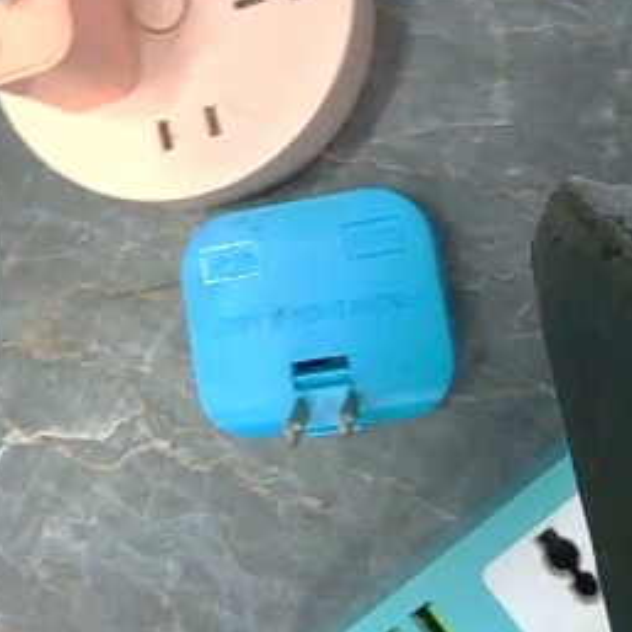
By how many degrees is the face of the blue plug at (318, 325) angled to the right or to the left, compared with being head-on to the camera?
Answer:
11° left
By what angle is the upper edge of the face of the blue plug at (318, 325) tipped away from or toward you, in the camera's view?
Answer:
4° toward
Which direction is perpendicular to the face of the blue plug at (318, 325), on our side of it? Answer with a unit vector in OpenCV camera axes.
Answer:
x=-0.19, y=0.06, z=-0.98
